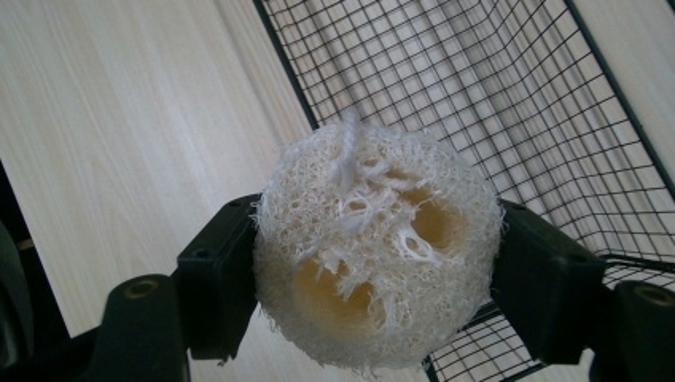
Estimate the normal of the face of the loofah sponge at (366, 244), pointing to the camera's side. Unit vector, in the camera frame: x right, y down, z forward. x=0.00, y=0.17, z=-0.99
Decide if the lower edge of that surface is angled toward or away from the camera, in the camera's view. Away from the camera
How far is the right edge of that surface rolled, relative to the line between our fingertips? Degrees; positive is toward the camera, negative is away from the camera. 1
